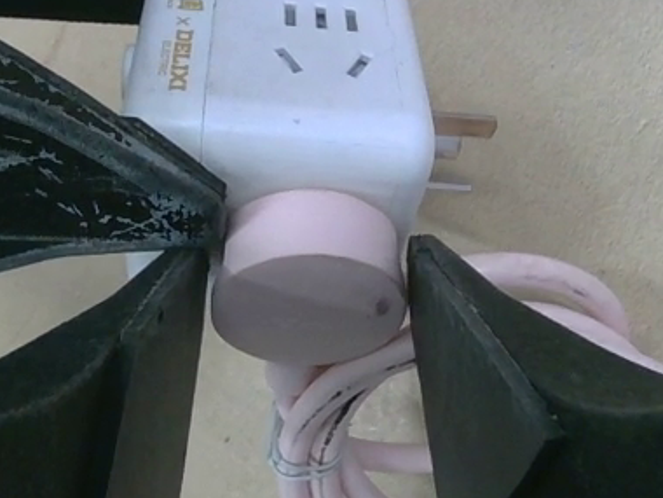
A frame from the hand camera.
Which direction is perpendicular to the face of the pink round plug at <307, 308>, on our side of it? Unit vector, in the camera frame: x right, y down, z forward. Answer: [0.03, 0.70, -0.71]
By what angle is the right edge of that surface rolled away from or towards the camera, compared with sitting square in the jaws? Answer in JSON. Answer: {"direction": "away", "degrees": 1}
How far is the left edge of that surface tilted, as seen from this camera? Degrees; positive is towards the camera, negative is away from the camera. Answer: 0
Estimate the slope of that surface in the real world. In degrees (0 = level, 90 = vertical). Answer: 49 degrees
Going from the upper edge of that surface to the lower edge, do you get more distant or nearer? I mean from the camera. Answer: More distant
